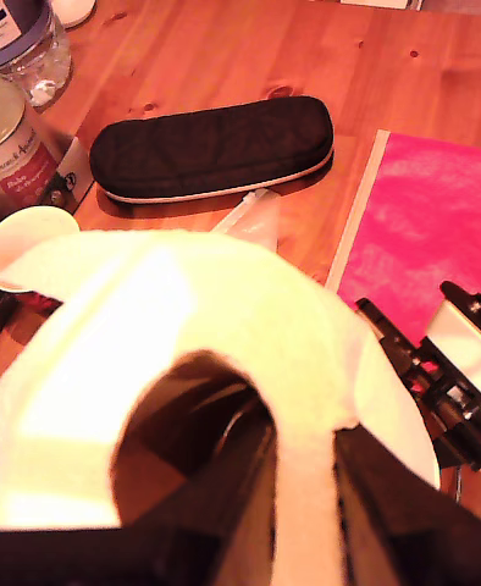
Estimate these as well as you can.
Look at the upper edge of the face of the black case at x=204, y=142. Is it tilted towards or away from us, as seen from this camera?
away

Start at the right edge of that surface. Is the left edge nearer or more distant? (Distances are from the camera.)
more distant

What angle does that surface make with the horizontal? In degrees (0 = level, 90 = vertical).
4°

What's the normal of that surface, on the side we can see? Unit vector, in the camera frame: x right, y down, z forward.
x=-0.15, y=-0.40, z=-0.90

